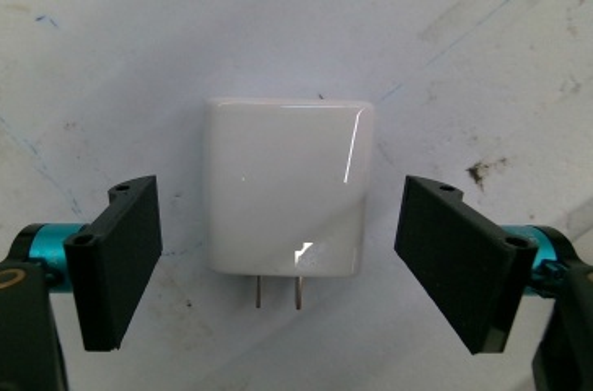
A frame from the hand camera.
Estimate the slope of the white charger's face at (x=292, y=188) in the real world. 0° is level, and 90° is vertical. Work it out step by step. Normal (right, down, forward): [0.09, 0.13, -0.99]
Up: [0.10, 0.15, -0.98]
Result: 1 deg
